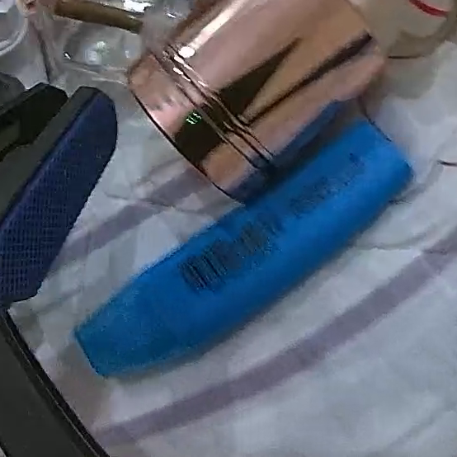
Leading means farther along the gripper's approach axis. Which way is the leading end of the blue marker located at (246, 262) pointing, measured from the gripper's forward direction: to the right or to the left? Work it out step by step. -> Ends: right (393, 142); left (89, 364)
Axis, left to right (right, down, forward): x=0.77, y=-0.61, z=-0.16
Fingers: x=0.16, y=-0.72, z=0.68
Result: right
